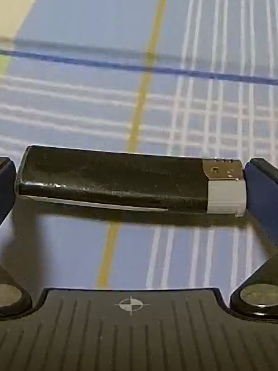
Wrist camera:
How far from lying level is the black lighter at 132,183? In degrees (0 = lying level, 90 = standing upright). 2°
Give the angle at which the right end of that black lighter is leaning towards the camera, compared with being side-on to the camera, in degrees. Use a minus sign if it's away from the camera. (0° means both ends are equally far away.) 1
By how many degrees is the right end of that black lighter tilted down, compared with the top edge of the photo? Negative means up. 4
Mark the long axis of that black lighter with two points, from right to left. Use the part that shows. 248,189 and 17,172
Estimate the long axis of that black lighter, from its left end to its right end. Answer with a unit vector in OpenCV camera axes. (1.00, 0.07, 0.00)
